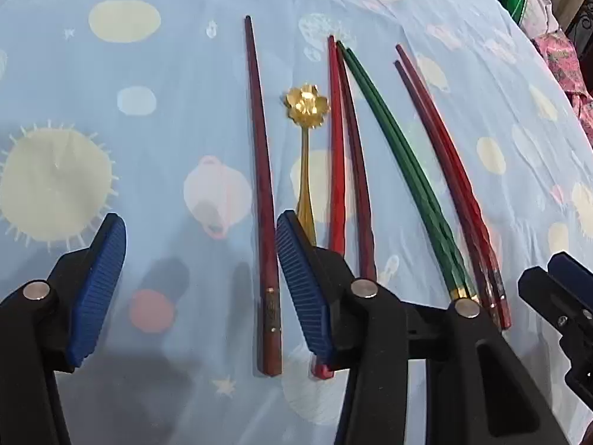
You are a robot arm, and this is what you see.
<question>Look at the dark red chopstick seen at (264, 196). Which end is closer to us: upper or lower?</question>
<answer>the lower end</answer>
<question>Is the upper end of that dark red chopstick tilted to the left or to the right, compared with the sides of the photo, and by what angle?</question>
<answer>to the left by 4°</answer>
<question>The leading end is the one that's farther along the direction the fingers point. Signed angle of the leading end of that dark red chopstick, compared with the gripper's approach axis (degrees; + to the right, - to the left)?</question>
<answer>2</answer>
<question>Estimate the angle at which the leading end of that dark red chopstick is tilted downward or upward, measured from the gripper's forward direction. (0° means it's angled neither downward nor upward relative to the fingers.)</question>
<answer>upward by 36°</answer>
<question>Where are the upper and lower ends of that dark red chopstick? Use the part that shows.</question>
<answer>(247, 15) and (271, 376)</answer>
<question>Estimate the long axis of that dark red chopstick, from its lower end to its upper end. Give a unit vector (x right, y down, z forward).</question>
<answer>x=-0.11, y=-0.92, z=0.38</answer>
